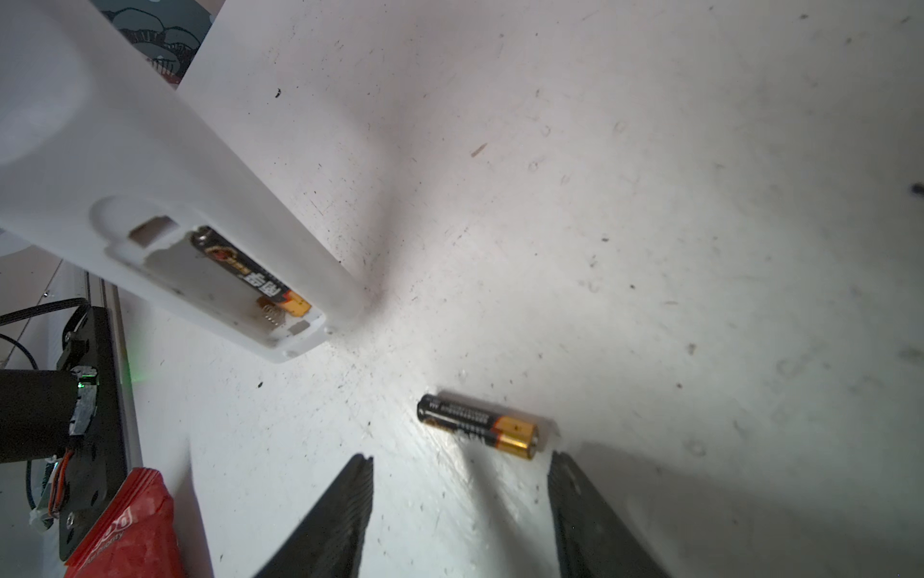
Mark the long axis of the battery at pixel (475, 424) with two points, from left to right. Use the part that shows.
(417, 405) and (537, 444)

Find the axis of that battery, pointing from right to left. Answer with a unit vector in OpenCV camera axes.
x=-0.87, y=-0.08, z=0.49

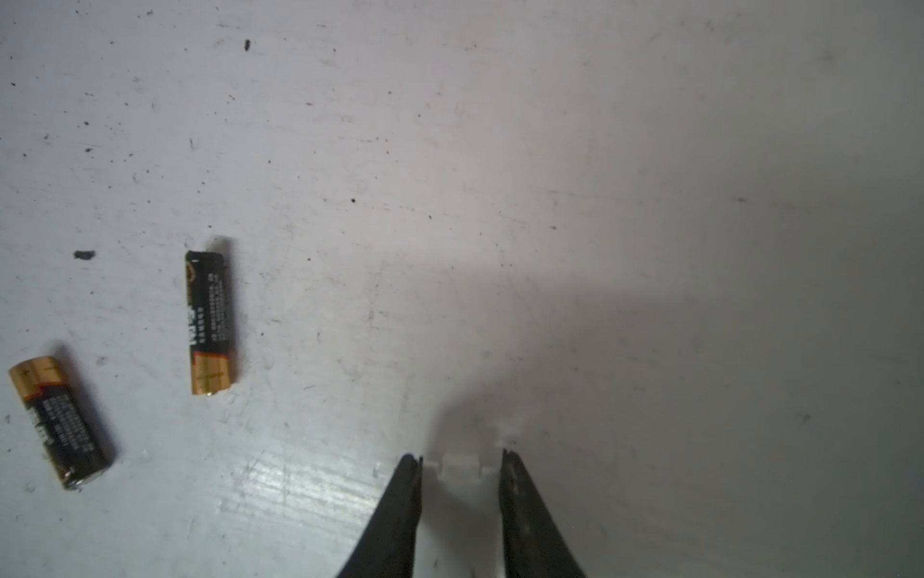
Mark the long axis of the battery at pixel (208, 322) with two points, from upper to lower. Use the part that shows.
(206, 251) and (211, 394)

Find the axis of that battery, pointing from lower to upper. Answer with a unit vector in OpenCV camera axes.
x=-0.08, y=-1.00, z=0.04

